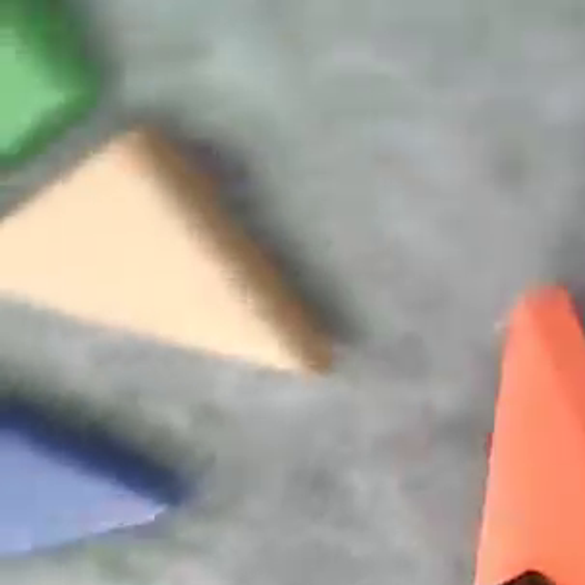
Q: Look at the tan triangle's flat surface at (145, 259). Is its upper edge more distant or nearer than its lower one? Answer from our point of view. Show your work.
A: Normal (right, down, forward): x=-0.41, y=0.45, z=-0.80
Result: Nearer.
